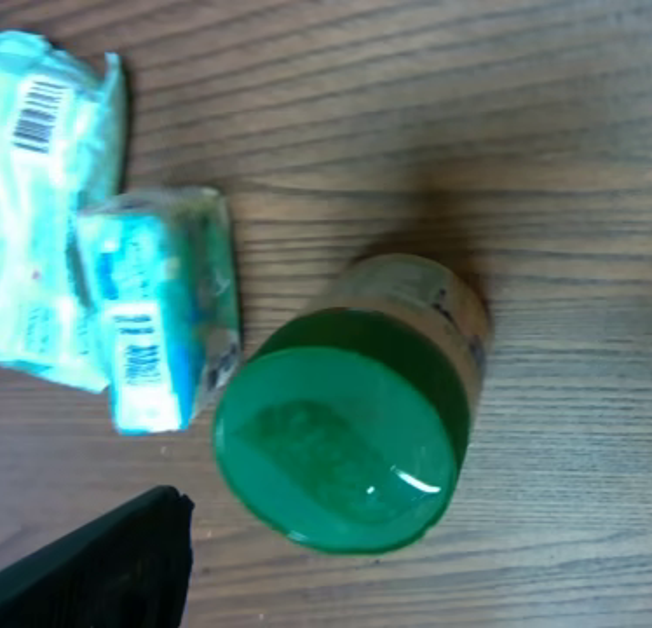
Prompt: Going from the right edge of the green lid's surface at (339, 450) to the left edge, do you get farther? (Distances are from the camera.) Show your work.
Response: Normal (right, down, forward): (-0.35, 0.37, -0.86)
Result: Yes.

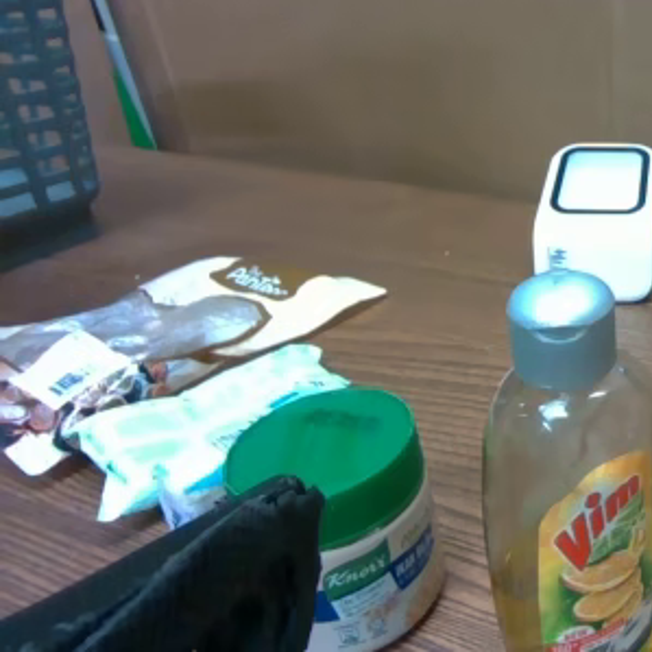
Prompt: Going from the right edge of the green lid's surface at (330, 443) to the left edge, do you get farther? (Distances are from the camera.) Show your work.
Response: Normal (right, down, forward): (-0.22, -0.85, -0.47)
Result: Yes.

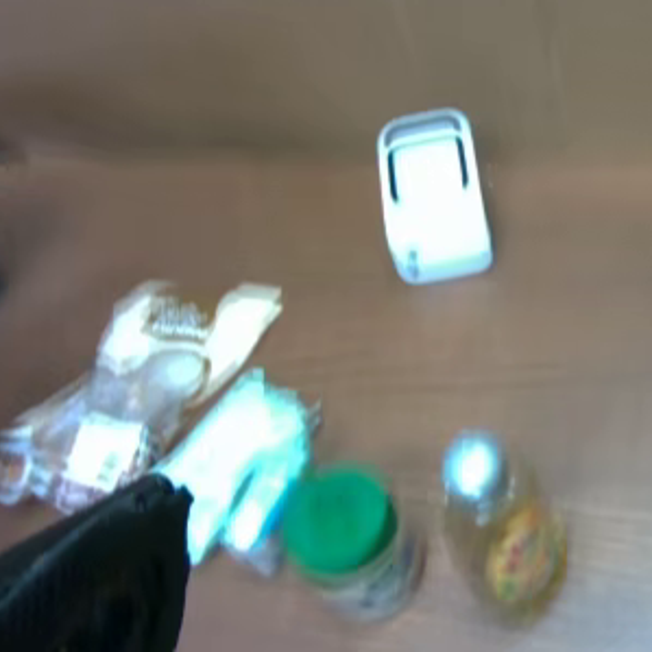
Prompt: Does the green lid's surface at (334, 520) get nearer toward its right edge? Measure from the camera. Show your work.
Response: Normal (right, down, forward): (-0.37, -0.60, -0.71)
Result: Yes.

